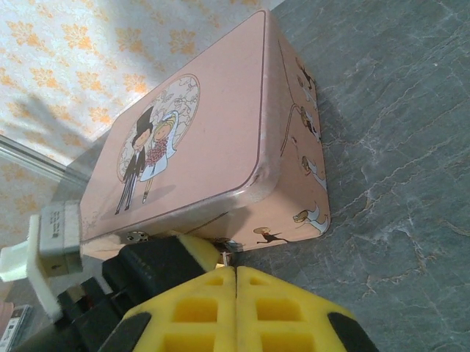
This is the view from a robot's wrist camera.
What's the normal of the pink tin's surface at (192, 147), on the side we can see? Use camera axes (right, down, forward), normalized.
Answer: (-0.64, -0.44, -0.62)
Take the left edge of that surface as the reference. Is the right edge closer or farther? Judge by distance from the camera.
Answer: closer
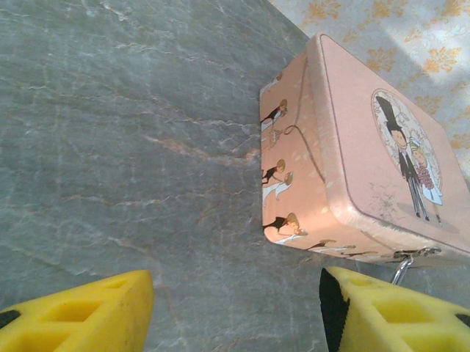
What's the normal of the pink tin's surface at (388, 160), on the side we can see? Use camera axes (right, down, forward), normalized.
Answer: (0.57, -0.36, -0.74)
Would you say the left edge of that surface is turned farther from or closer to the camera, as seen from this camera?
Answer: closer
